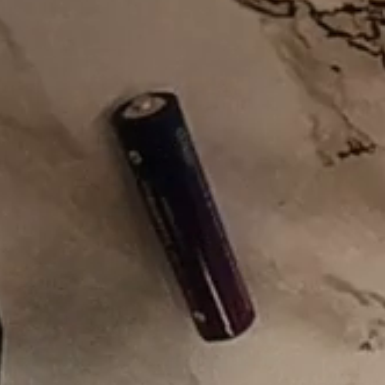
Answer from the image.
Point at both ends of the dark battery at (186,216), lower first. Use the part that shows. (231,338) and (142,94)
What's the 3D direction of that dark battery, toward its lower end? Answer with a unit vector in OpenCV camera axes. x=0.29, y=0.83, z=0.48
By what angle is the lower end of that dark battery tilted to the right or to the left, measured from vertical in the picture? right by 20 degrees
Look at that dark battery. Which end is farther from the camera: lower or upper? lower
